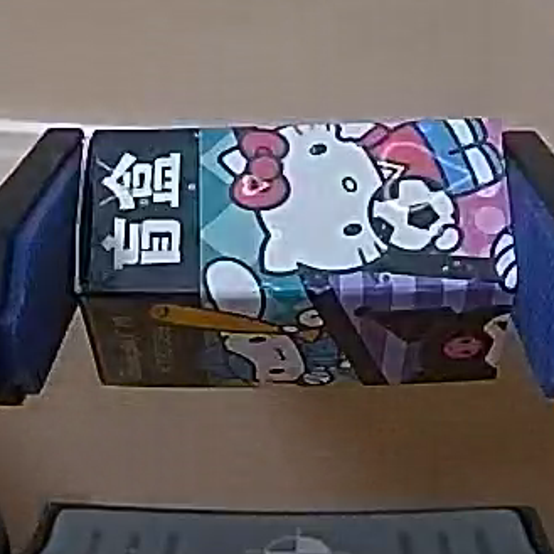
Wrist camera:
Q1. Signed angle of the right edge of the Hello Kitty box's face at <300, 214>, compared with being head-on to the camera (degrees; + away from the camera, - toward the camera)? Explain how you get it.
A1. Normal (right, down, forward): (-0.05, -0.53, -0.85)
Result: -2

